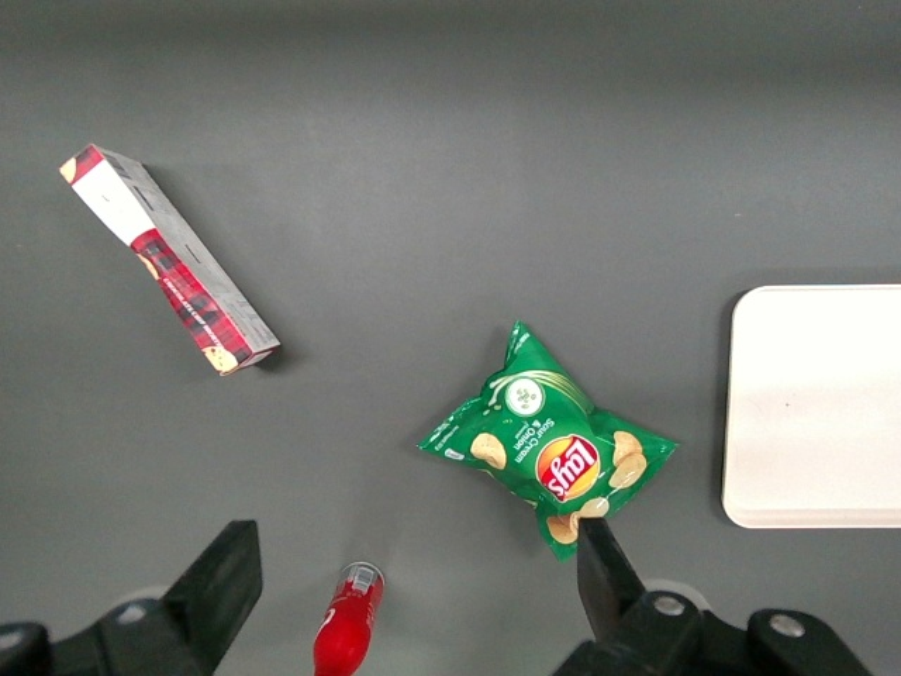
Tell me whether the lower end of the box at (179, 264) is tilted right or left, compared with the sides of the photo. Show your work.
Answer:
Ends: lower (255, 364); upper (89, 145)
Result: right
